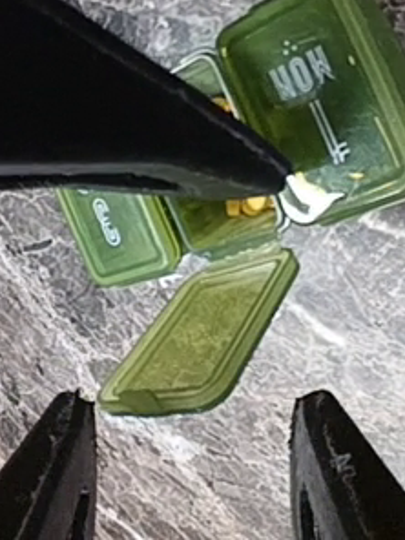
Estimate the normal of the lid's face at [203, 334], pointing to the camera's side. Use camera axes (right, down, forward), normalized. [-0.46, -0.82, -0.34]
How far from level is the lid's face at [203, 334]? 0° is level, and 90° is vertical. 78 degrees
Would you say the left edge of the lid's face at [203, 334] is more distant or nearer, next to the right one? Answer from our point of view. more distant
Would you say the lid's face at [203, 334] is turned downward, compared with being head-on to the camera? no
